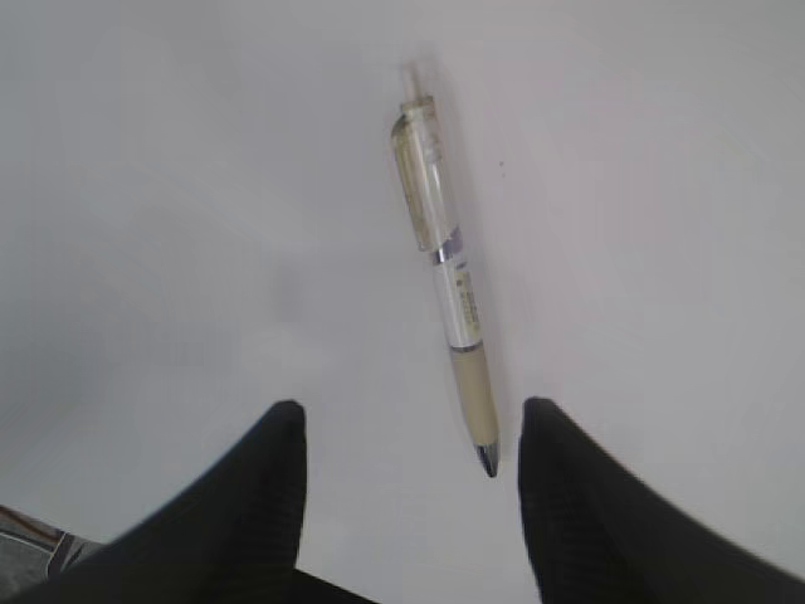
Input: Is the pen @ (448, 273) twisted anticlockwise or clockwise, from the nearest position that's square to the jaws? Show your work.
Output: Ends: upper (400, 73); lower (496, 475)
Axis, lower to upper (right, down, forward): (-0.24, -0.92, -0.31)
Fingers: (0.01, -0.39, 0.92)
Result: Anticlockwise.
